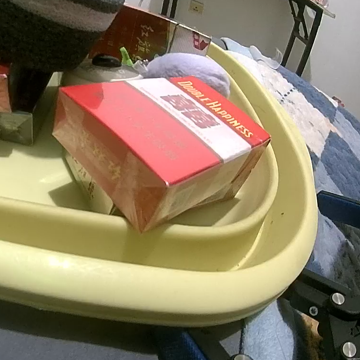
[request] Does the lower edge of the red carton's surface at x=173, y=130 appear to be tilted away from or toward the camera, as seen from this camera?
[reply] Toward.
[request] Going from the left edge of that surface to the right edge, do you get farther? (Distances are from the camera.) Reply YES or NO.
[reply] YES
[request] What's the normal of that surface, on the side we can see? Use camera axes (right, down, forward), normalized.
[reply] x=0.43, y=-0.68, z=-0.59
